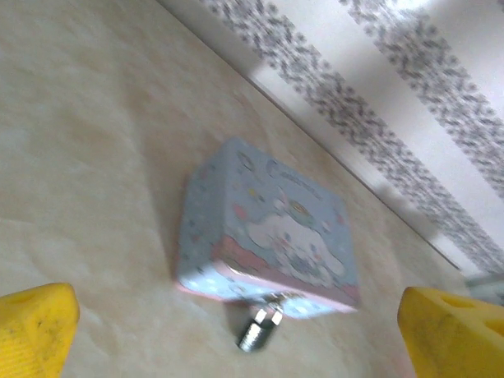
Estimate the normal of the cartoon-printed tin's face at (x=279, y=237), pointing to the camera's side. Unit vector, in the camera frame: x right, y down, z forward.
x=0.67, y=-0.41, z=-0.62

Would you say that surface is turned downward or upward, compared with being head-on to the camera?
upward

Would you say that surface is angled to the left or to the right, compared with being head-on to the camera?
to the right

